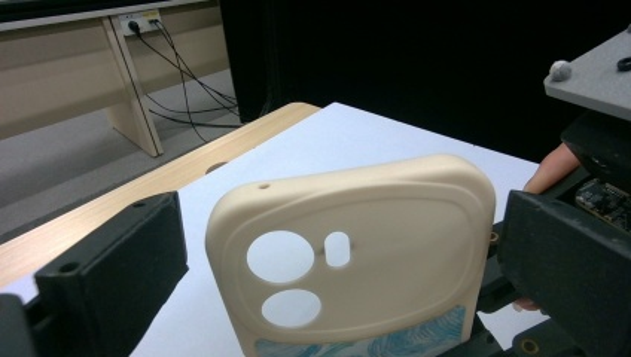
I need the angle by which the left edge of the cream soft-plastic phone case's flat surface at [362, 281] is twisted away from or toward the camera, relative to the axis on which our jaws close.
Toward by 10°.

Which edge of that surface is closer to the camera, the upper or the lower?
Upper.

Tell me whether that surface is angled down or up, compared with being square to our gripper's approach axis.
Down.

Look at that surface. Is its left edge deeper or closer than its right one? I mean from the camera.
Closer.

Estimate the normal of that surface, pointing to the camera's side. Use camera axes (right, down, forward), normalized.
(0.17, 0.44, -0.88)

